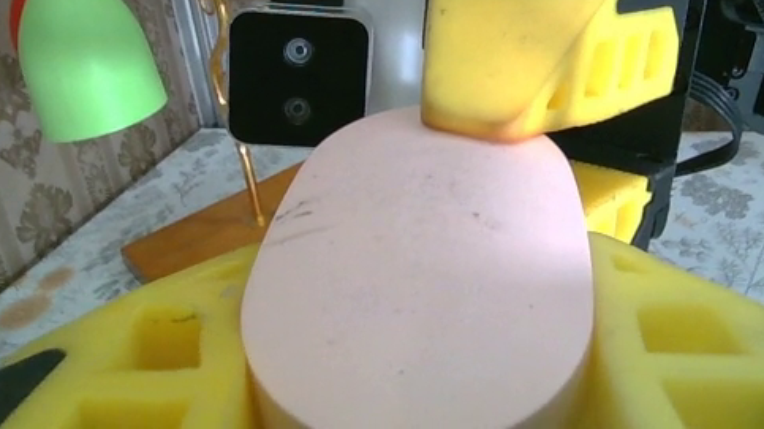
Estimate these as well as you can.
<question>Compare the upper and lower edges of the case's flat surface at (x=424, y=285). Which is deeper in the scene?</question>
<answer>Upper</answer>
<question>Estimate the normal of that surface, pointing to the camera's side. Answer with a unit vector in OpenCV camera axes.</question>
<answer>(-0.02, -0.72, -0.69)</answer>
